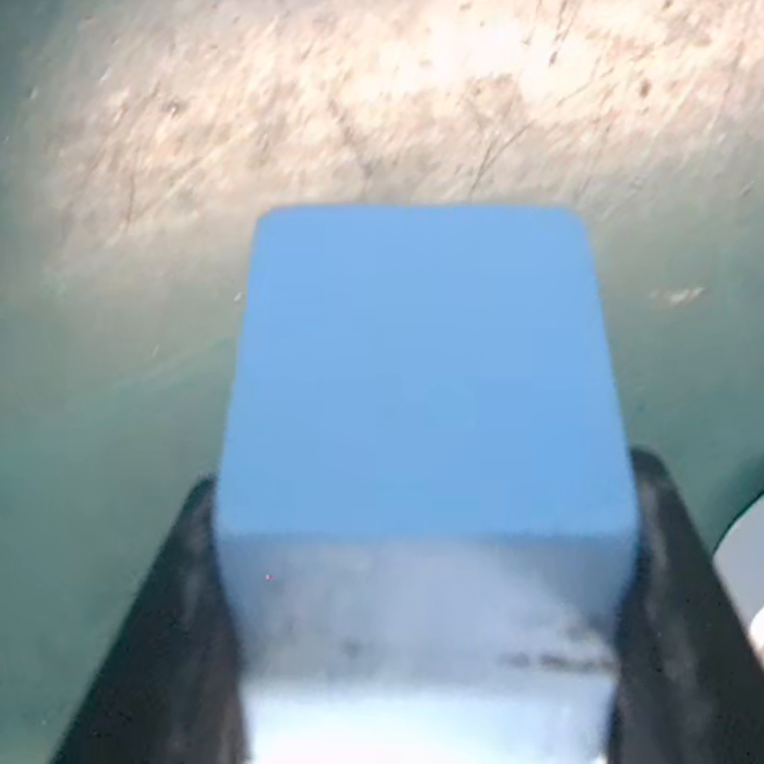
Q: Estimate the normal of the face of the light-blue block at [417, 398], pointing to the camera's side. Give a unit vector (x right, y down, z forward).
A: [0.01, -0.59, -0.80]
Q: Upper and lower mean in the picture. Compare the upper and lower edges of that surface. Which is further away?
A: upper
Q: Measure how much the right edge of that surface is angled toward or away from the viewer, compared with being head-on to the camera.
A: away by 2°
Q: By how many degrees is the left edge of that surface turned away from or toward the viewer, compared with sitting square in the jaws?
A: toward by 1°
